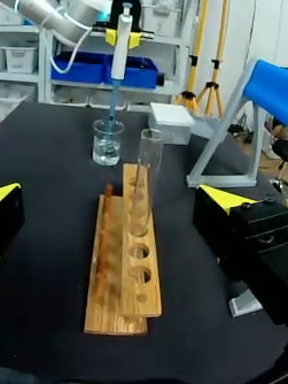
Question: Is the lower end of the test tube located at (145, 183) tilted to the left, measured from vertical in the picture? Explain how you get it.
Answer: Ends: lower (135, 236); upper (154, 129)
Result: yes

